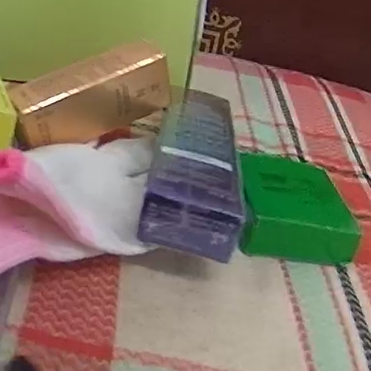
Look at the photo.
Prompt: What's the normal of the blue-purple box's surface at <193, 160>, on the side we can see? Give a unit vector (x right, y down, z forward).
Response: x=0.27, y=-0.86, z=-0.43

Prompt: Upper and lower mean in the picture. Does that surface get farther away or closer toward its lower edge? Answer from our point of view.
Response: Closer.

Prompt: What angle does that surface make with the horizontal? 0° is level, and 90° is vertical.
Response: 4 degrees.

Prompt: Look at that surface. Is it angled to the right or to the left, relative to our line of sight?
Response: Right.

